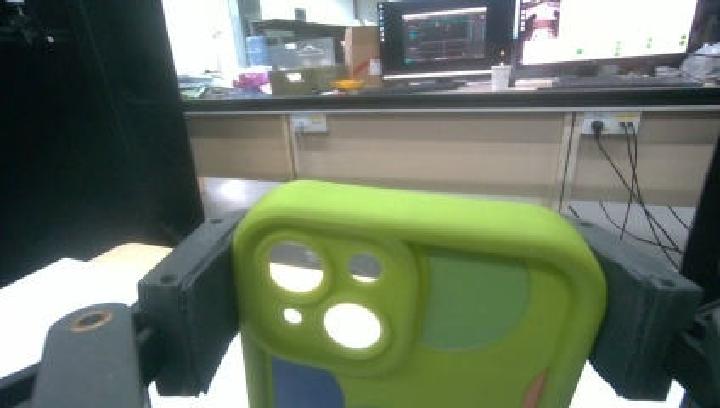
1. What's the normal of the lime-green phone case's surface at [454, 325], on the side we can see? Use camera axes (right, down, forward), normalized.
[-0.13, 0.29, -0.95]
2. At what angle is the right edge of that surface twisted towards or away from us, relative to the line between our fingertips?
towards by 8 deg
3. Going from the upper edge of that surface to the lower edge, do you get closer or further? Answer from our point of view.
further
